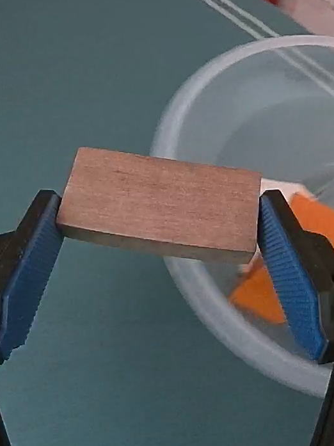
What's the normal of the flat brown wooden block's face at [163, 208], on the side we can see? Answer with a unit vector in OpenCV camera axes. [0.01, -0.32, -0.95]
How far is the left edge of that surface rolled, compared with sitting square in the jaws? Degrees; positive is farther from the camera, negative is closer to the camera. 0
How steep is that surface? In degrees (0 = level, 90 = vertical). 8°.
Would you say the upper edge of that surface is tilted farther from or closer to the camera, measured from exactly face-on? Farther.
